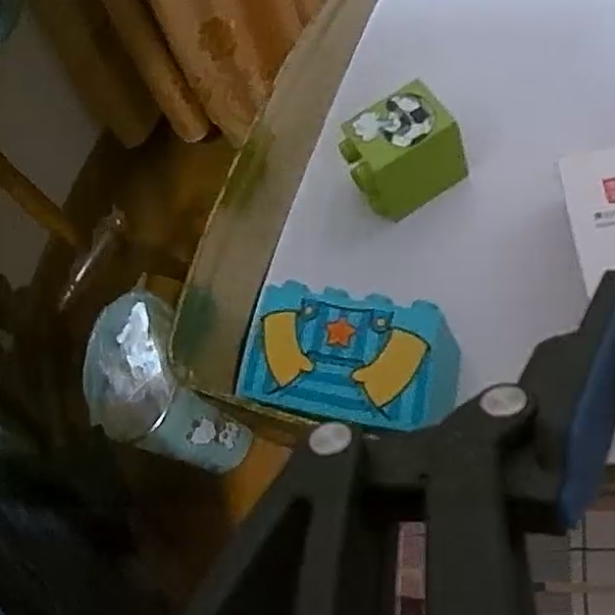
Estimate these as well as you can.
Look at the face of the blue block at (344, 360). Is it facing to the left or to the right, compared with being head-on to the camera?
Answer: left
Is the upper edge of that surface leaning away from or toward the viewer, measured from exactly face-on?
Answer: away
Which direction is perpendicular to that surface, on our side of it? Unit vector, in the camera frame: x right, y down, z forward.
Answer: x=-0.37, y=-0.43, z=-0.82
